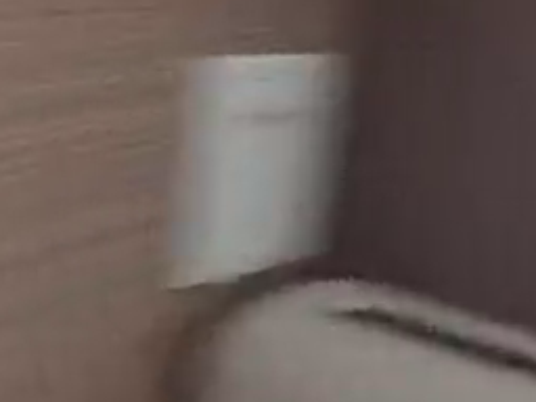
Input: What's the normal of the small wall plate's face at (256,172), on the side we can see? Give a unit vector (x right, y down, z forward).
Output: [0.86, 0.18, -0.48]
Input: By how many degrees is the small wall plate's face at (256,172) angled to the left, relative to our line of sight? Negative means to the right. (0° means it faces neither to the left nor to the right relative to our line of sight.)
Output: -60
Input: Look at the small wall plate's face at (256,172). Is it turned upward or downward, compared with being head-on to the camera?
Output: down
